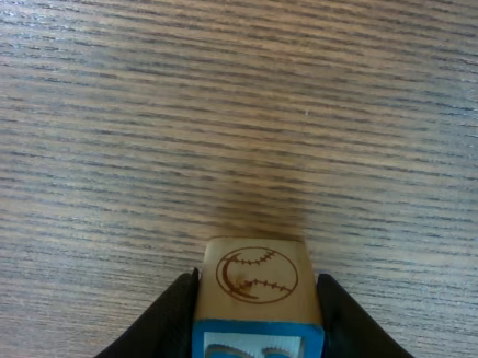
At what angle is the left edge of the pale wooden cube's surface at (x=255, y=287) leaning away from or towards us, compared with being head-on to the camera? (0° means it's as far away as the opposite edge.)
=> 4 degrees towards.
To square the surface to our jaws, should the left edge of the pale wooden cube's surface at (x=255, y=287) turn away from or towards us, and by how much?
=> Turn it 2 degrees away from us.
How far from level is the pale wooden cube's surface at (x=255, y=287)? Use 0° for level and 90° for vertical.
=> 90 degrees.
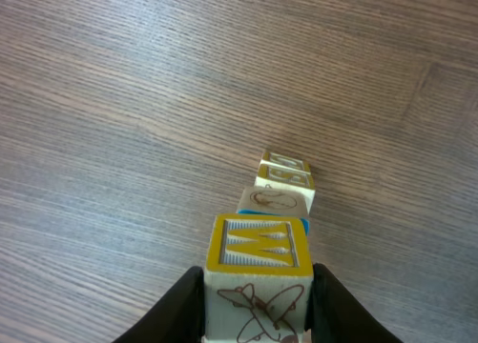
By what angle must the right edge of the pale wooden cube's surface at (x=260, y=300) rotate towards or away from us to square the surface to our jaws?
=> Turn it 1 degree towards us.
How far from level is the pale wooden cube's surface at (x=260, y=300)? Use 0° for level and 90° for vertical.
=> 6 degrees.
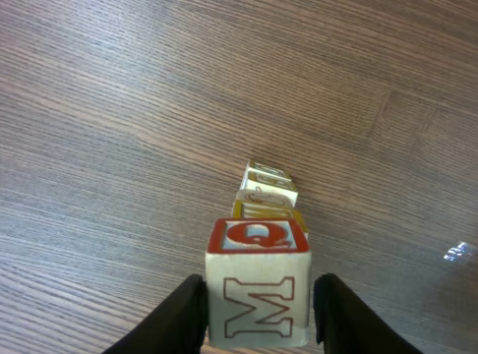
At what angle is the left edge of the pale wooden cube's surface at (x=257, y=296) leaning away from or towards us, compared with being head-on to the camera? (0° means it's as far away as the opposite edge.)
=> 4 degrees towards.
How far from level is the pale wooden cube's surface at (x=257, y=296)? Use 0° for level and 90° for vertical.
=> 6 degrees.
